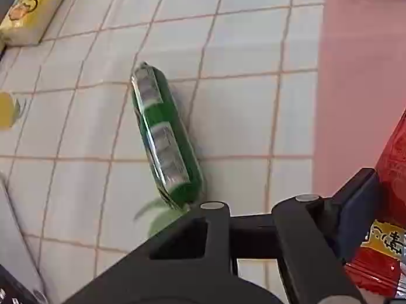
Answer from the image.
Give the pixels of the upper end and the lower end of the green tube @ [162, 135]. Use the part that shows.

[141, 62] and [189, 207]

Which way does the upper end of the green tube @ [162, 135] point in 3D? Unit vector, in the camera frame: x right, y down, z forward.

[-0.33, -0.75, 0.58]

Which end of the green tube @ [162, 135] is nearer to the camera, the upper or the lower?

The lower end

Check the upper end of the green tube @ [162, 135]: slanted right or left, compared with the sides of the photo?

Left

